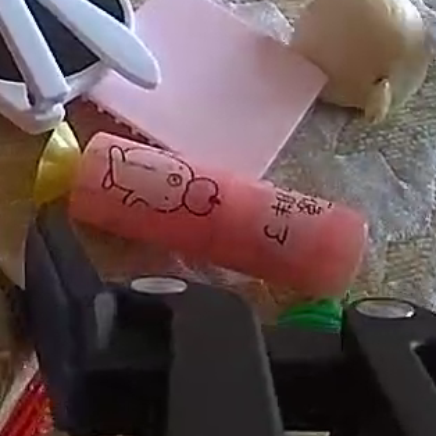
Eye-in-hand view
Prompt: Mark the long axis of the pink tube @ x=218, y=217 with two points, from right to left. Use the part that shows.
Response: x=360, y=266 and x=75, y=167

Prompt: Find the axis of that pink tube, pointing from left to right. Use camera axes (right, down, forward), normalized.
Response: x=0.94, y=0.33, z=0.00

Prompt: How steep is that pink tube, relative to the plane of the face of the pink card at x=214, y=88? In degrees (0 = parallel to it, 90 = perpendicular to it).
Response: 8°

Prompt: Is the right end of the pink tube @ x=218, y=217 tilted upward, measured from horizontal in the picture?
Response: no

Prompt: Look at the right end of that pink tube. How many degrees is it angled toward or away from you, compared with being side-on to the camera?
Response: 0°

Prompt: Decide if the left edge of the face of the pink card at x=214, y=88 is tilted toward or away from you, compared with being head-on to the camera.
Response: toward me

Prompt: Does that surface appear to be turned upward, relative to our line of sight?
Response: yes

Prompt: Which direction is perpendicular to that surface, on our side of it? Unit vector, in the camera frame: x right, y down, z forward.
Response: x=0.35, y=-0.55, z=-0.76

